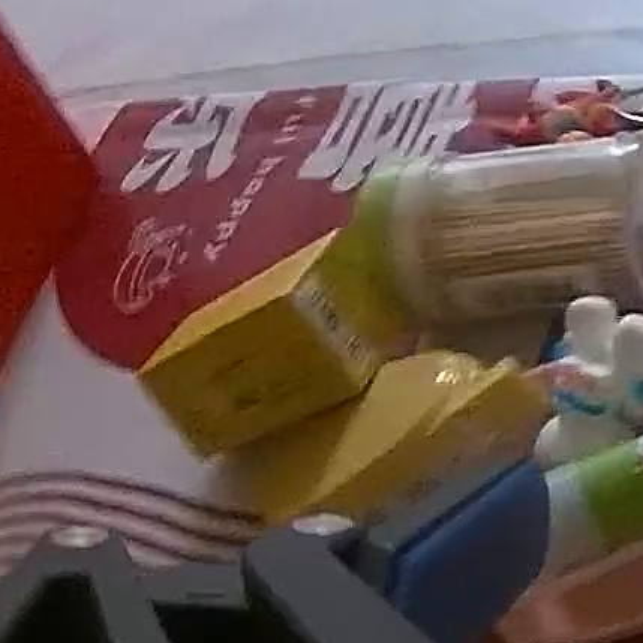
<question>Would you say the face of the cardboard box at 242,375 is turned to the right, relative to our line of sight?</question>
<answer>no</answer>
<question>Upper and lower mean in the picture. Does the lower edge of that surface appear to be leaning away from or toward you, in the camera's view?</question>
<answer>away from me</answer>
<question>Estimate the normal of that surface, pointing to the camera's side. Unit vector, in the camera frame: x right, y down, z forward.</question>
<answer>(-0.47, 0.51, -0.72)</answer>
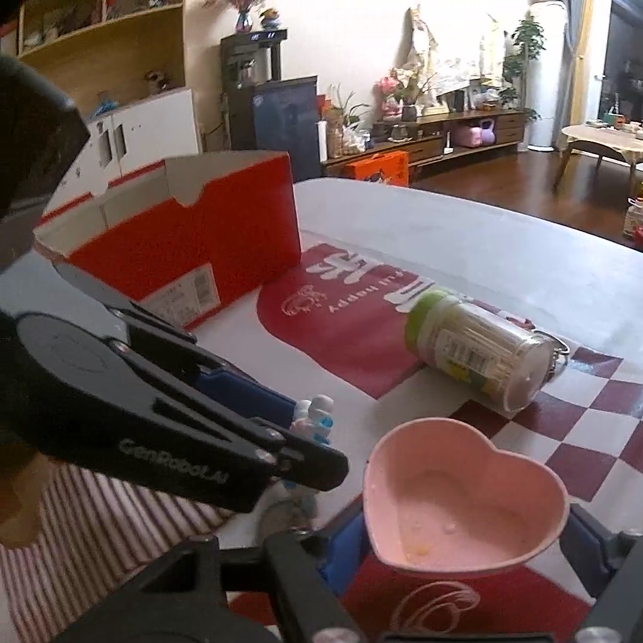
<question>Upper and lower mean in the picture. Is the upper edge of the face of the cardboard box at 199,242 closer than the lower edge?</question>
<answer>yes</answer>
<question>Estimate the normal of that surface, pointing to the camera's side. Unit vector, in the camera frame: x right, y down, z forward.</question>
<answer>(0.70, 0.28, -0.66)</answer>
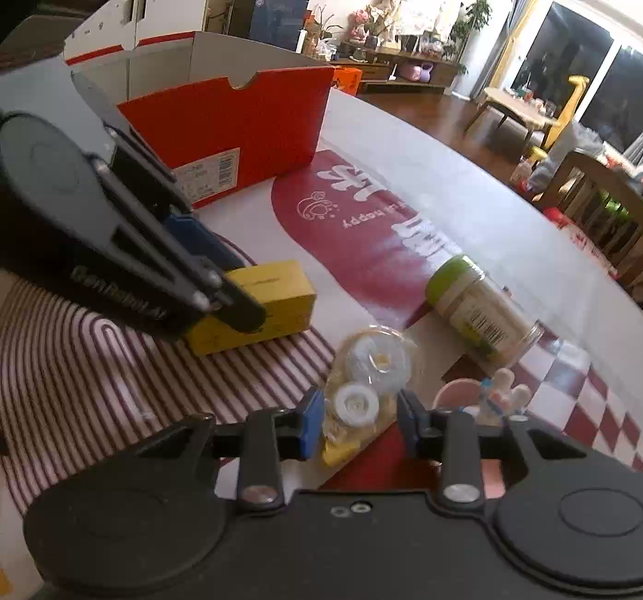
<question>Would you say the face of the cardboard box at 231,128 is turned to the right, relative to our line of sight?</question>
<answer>yes</answer>
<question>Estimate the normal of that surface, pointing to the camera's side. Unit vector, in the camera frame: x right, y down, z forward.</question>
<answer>(0.72, 0.61, -0.33)</answer>
